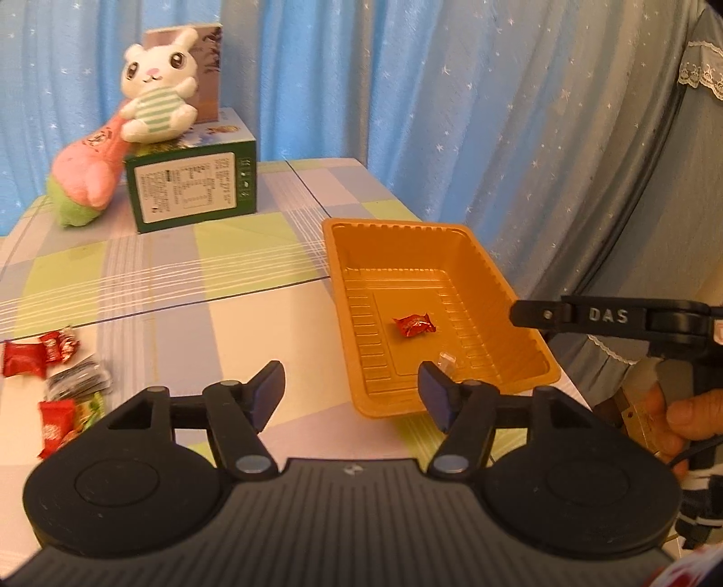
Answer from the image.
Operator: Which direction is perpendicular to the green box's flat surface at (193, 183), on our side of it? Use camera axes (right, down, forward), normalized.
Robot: x=0.45, y=0.62, z=-0.64
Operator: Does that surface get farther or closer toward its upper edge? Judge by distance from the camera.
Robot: closer
